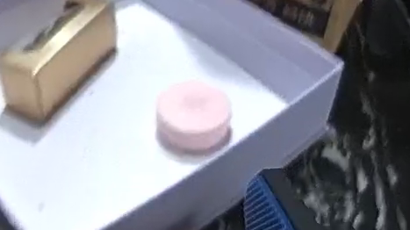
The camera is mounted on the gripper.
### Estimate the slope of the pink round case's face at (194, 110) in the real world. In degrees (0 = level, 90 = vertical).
2 degrees.

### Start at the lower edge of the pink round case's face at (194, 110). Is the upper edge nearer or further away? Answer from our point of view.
Further away.

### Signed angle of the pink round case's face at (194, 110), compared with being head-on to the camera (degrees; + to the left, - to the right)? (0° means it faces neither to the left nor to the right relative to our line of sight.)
-4

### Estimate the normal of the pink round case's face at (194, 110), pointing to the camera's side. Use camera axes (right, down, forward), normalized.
[0.06, -0.71, -0.71]

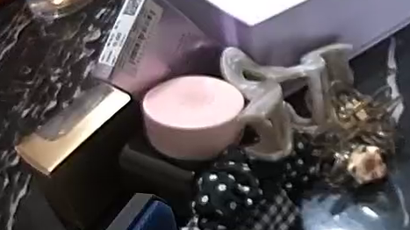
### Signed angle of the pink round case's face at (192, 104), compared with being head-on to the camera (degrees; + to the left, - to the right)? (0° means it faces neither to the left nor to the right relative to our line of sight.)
5

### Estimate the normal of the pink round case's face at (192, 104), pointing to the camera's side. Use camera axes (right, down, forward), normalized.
[-0.04, -0.84, -0.55]

